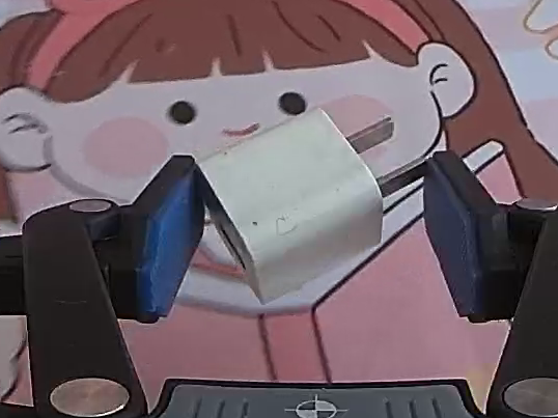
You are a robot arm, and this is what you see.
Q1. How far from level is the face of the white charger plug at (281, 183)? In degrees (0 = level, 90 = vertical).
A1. 9 degrees.

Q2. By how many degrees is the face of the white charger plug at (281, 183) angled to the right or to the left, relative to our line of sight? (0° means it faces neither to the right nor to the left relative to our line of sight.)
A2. To the left by 2 degrees.

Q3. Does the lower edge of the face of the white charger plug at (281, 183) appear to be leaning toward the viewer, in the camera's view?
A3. Yes.

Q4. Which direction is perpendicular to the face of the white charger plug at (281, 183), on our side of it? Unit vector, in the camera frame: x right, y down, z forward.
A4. [-0.03, -0.47, -0.88]

